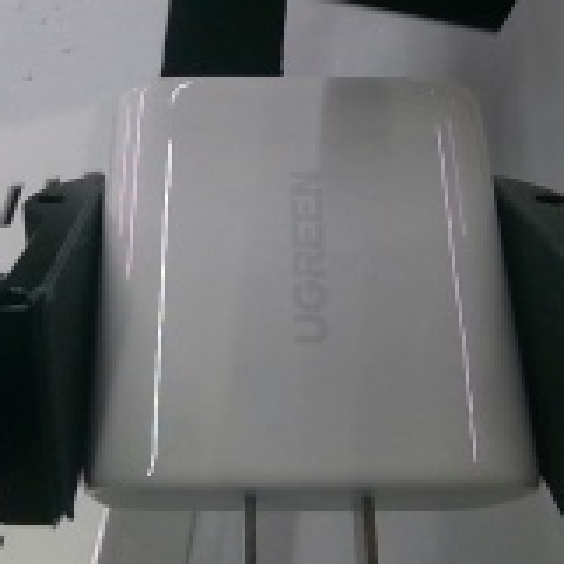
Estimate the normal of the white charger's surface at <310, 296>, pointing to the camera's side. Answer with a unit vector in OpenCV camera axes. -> [0.04, -0.35, -0.94]
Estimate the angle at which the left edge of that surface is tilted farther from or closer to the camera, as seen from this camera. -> 5 deg closer
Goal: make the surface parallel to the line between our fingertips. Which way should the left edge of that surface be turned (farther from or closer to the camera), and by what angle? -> turn it 2 deg closer to the camera
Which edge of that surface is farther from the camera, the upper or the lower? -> upper
